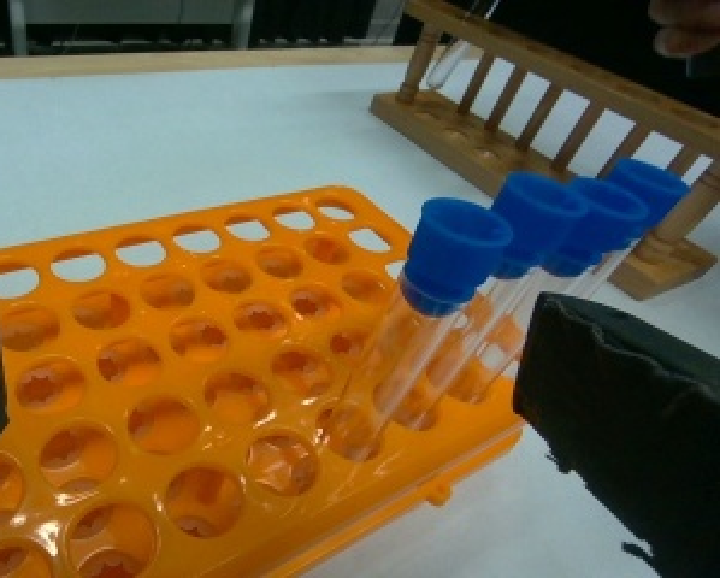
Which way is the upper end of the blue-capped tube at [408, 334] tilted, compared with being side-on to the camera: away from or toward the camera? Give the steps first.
Ends: upper [479, 207]; lower [339, 454]
Axis, lower to upper (right, down, forward): [0.27, -0.68, -0.68]
Result: Toward the camera

